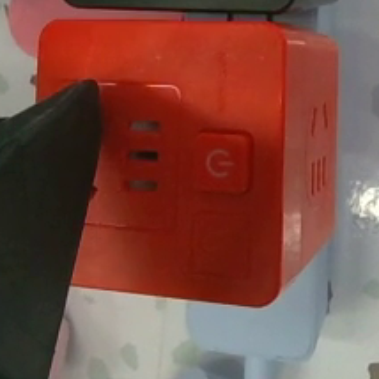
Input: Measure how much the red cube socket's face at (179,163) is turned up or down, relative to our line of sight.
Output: Down by 12 deg
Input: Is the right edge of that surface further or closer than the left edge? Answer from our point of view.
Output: Closer
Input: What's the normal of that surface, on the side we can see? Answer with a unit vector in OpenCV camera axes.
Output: (-0.34, 0.22, -0.91)
